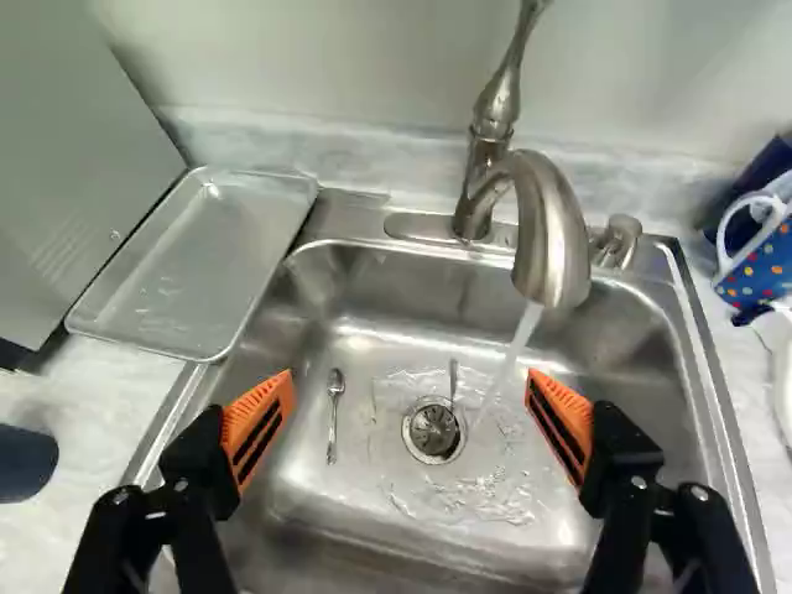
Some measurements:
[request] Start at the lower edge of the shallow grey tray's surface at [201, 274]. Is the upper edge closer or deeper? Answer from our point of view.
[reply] Deeper
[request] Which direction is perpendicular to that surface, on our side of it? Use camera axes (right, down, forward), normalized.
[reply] x=-0.06, y=-0.54, z=-0.84
